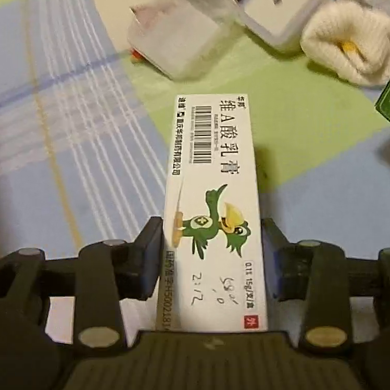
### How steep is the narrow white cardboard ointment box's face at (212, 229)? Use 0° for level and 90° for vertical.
4 degrees.

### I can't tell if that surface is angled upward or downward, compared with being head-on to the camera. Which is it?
Upward.

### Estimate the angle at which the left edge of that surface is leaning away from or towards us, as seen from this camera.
2 degrees away from us.

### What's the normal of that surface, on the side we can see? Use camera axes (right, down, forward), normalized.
(-0.07, -0.56, -0.82)

